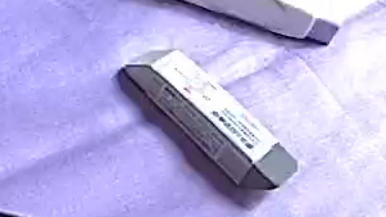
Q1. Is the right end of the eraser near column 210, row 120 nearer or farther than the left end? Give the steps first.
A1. Ends: right column 283, row 188; left column 134, row 53
Axis, left to right (right, down, forward): [0.74, 0.62, -0.27]
Result: Nearer.

